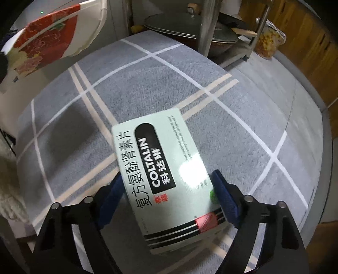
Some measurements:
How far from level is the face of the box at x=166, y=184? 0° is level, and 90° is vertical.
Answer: 2 degrees.
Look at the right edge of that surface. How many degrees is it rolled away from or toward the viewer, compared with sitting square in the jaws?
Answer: Away by 2 degrees.
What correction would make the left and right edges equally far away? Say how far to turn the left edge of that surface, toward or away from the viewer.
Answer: 0 degrees.
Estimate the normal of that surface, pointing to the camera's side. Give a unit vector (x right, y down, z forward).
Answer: x=0.03, y=-0.42, z=-0.91
